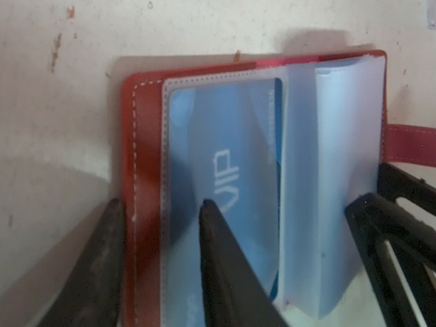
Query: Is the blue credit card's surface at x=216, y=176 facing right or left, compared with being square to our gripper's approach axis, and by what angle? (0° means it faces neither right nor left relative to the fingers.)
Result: right by 32°
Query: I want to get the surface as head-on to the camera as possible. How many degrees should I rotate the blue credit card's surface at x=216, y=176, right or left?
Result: turn it left by 43°
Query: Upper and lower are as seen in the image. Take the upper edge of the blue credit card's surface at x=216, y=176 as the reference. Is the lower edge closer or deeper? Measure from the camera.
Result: deeper
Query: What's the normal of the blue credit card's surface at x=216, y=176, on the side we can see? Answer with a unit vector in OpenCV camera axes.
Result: (0.64, 0.32, -0.70)
